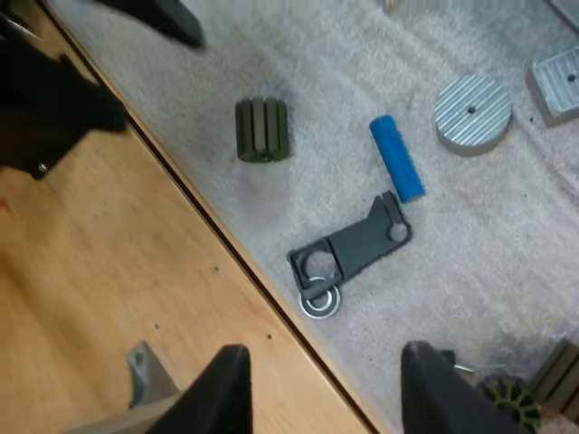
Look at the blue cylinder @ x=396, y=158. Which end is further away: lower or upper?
the upper end
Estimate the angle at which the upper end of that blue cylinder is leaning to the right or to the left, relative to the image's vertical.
24° to the left
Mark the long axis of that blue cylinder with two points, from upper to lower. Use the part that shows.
x=379, y=117 and x=414, y=199
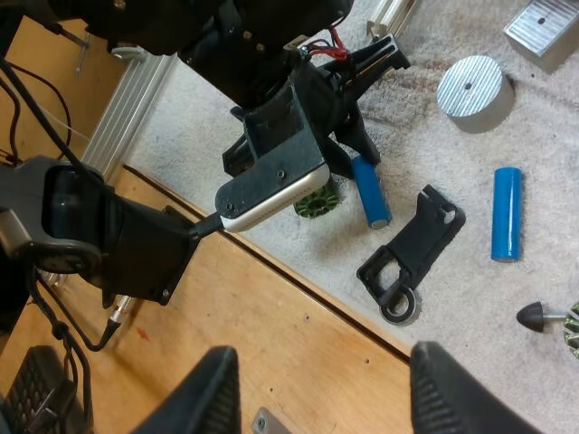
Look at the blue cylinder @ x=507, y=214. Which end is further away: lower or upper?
the upper end
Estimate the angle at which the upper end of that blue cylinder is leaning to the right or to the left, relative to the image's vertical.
3° to the right
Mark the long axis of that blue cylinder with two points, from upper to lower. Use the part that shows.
x=509, y=167 and x=504, y=261
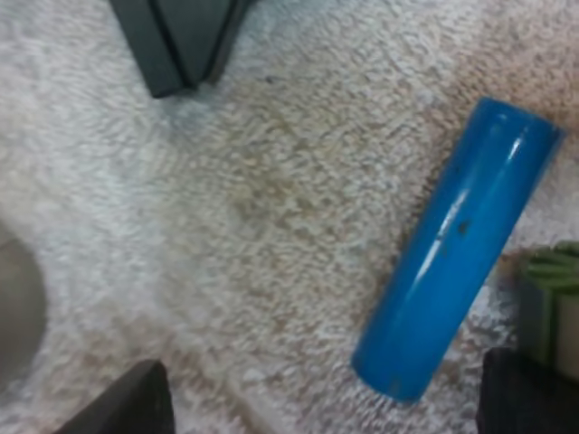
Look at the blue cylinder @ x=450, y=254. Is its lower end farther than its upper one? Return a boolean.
true
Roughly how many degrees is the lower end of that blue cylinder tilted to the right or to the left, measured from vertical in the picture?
27° to the left
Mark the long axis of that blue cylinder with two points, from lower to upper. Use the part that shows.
x=379, y=392 and x=525, y=110
